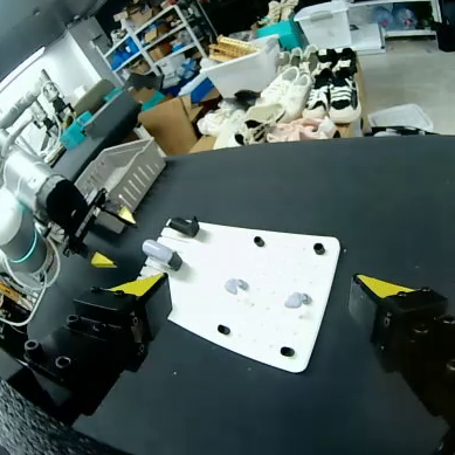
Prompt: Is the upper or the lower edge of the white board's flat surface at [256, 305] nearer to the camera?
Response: The lower edge.

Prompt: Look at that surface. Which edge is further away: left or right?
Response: The left edge.

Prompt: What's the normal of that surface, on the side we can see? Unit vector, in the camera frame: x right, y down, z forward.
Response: (-0.49, -0.52, -0.70)

